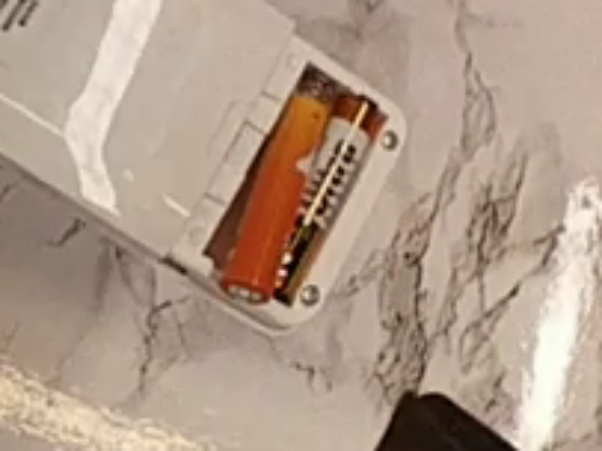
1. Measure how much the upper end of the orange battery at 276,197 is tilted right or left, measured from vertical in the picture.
18 deg right
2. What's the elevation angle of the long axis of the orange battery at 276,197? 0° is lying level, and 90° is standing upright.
0 deg
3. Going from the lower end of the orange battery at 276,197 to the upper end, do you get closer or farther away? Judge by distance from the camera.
farther away
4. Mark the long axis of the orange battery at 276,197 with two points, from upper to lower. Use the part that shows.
309,94 and 241,299
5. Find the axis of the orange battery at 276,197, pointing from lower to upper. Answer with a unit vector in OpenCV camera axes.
x=0.29, y=-0.92, z=0.27
